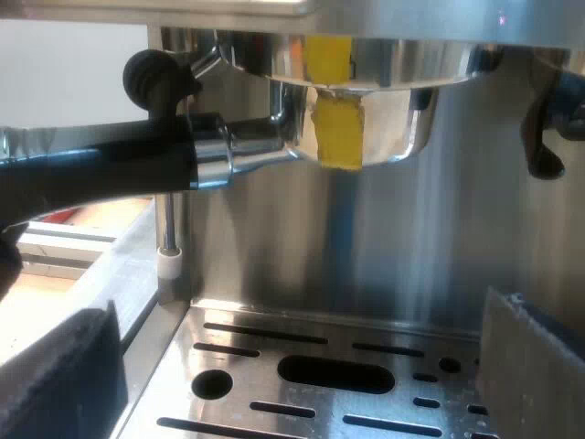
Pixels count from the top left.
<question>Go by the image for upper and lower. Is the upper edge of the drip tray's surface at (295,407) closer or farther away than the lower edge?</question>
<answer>farther away</answer>
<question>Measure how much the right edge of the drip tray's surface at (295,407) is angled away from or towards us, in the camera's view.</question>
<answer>away from us by 1 deg</answer>
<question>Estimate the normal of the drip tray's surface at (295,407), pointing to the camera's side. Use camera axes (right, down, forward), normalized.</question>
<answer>[0.01, -0.87, -0.48]</answer>
